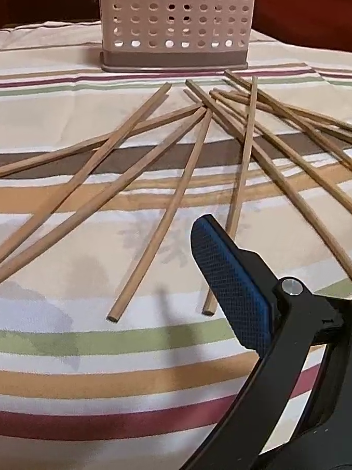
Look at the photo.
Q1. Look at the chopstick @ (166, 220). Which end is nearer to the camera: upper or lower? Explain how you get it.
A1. Ends: upper (211, 114); lower (110, 320)
Axis, lower to upper (right, down, forward): x=0.32, y=-0.73, z=0.60
Result: Lower

